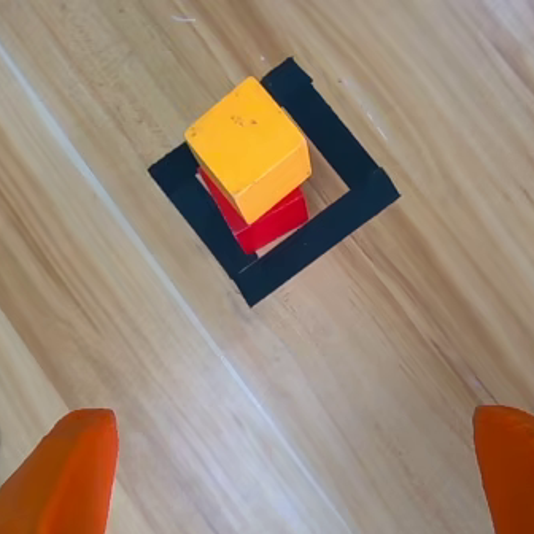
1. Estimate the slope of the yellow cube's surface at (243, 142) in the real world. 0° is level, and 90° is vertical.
1°
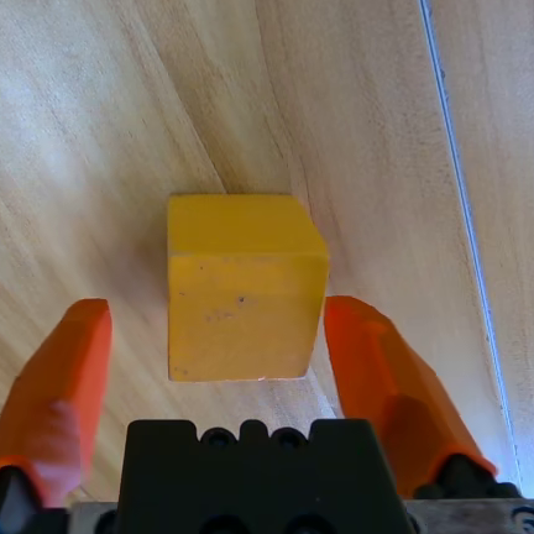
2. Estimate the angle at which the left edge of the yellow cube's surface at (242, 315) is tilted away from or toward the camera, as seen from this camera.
8° toward
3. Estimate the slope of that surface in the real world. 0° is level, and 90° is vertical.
3°
